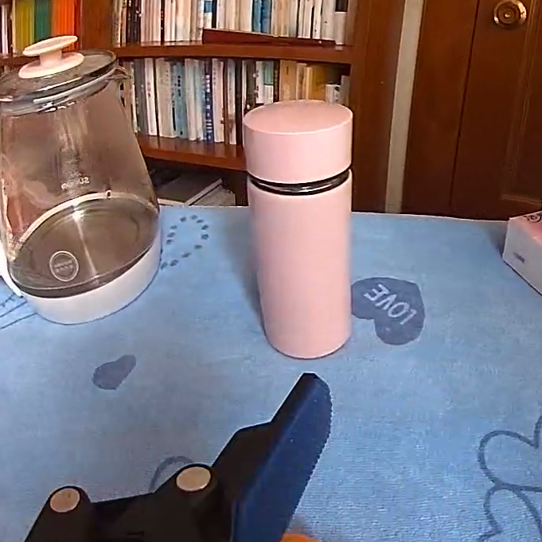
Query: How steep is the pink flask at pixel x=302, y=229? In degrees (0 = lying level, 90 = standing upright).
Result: 89 degrees
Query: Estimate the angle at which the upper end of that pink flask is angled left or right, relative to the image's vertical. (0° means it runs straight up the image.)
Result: left by 3 degrees
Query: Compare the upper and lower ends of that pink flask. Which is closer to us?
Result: the upper end
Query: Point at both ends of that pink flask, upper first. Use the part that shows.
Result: x=300, y=100 and x=312, y=358
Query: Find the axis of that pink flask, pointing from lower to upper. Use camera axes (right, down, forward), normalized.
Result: x=-0.09, y=-0.80, z=-0.59
